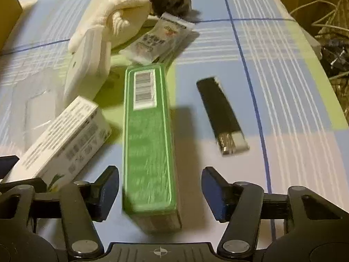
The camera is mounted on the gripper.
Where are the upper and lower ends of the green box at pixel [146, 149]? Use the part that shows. [143, 65] and [151, 233]
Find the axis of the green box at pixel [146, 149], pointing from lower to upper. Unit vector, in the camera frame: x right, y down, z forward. x=-0.11, y=-0.82, z=0.56
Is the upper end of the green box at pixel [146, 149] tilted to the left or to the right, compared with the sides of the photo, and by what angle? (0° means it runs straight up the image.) 3 deg left
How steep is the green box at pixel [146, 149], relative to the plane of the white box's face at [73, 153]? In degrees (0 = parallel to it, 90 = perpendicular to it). 38 deg
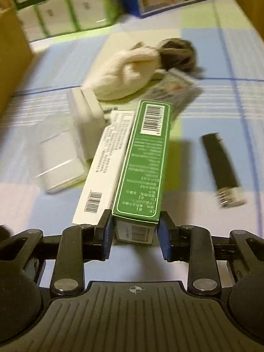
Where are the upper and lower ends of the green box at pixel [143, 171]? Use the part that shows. [154, 100] and [131, 242]
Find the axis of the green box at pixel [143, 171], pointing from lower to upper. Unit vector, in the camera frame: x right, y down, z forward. x=0.17, y=-0.86, z=0.49
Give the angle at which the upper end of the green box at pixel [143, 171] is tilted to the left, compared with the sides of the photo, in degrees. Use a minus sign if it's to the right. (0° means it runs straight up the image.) -10
